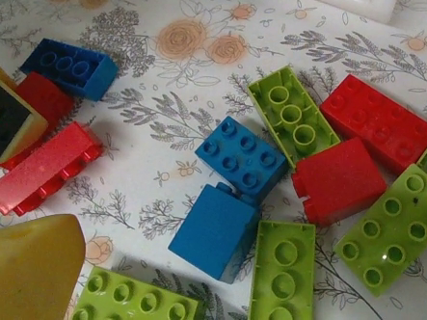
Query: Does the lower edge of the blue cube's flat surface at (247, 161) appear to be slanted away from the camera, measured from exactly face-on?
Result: No.
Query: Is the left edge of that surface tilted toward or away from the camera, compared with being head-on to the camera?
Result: Away from the camera.
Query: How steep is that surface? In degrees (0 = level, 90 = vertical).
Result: 0°.
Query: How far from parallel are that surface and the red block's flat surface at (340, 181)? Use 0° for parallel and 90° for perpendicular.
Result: 1°.
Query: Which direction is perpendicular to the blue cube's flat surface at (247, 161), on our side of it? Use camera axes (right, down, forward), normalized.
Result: [-0.26, -0.34, -0.90]
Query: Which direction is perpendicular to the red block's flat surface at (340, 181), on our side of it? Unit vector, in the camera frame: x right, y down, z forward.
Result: [-0.25, -0.34, -0.91]
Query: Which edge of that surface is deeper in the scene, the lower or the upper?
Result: The upper edge.
